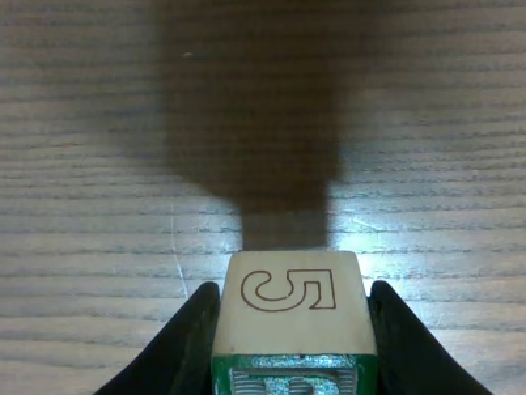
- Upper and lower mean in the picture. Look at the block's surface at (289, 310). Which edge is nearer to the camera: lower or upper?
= lower
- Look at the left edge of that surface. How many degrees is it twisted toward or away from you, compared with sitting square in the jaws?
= 5 deg away
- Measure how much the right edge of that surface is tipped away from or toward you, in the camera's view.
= 7 deg toward
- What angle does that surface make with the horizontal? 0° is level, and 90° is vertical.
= 83 deg
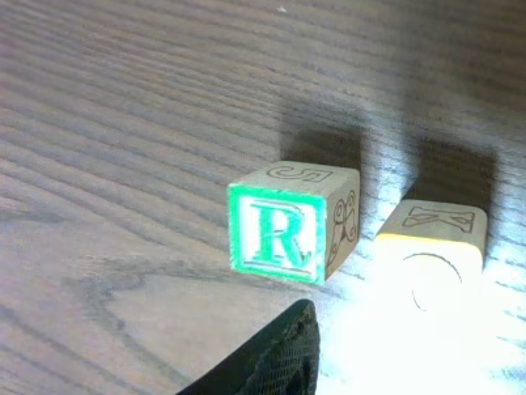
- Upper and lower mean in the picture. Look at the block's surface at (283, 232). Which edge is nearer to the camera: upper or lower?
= upper
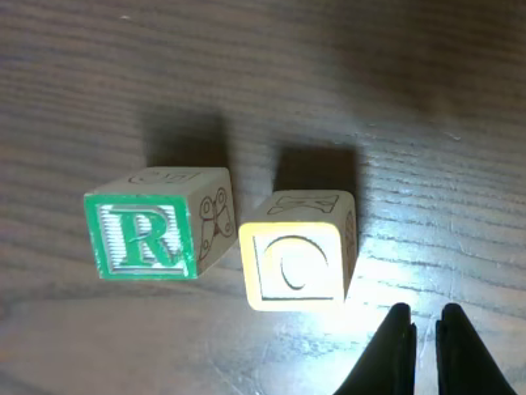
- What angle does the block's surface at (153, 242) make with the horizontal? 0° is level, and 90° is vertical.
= 1 deg
